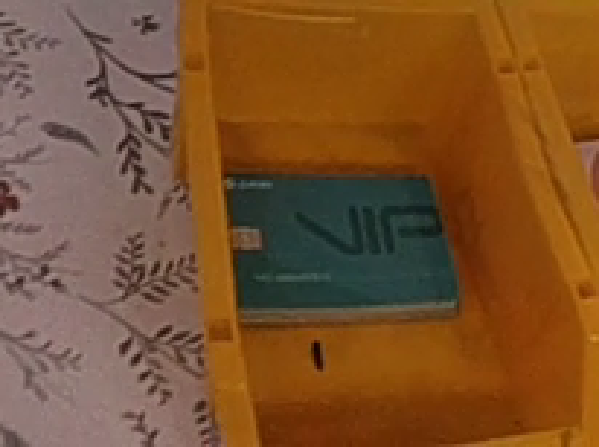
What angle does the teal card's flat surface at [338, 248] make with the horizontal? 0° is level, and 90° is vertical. 4°.
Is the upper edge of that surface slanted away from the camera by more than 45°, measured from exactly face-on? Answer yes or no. No.
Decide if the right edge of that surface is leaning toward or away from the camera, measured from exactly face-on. Away.
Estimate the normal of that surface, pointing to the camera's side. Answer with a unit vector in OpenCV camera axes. [0.18, -0.43, -0.88]
